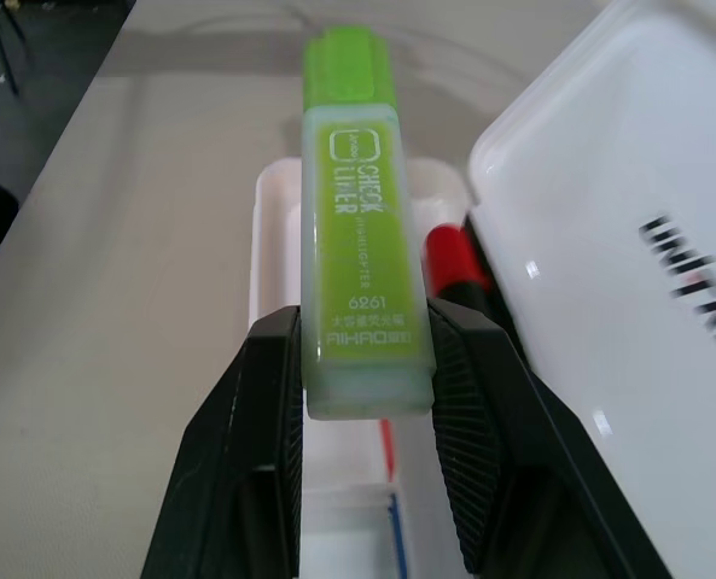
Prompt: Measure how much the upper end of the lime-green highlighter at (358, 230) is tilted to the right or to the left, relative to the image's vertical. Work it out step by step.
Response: Ends: upper (341, 27); lower (374, 417)
Result: to the left by 5 degrees

